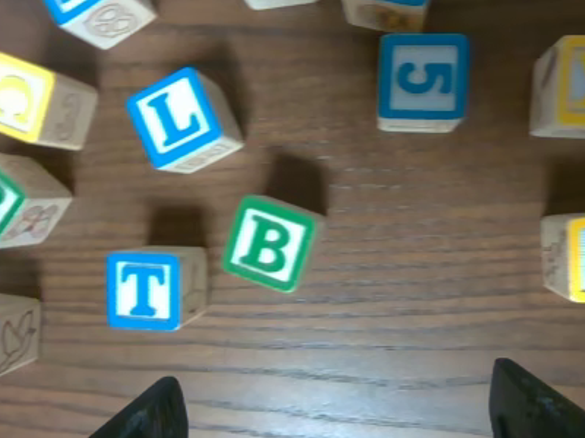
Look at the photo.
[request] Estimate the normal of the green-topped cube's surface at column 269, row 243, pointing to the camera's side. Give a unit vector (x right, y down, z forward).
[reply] x=-0.20, y=0.02, z=-0.98
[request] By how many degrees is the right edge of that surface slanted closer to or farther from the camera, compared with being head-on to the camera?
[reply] 14° closer.
